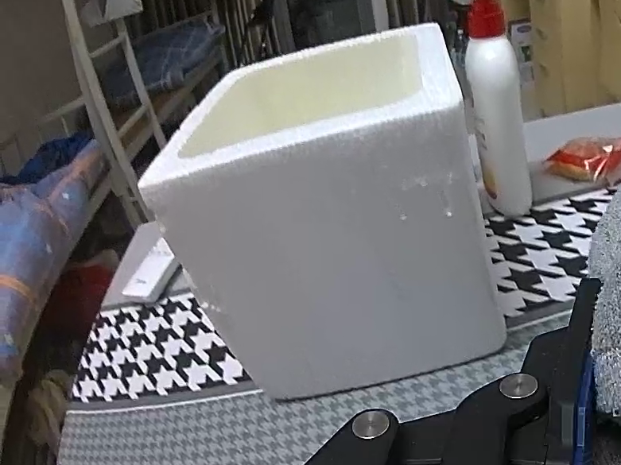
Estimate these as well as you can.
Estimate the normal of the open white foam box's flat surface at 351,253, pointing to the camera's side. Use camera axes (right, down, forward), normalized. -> [-0.11, 0.57, -0.81]
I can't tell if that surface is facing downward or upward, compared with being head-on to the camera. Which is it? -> Down
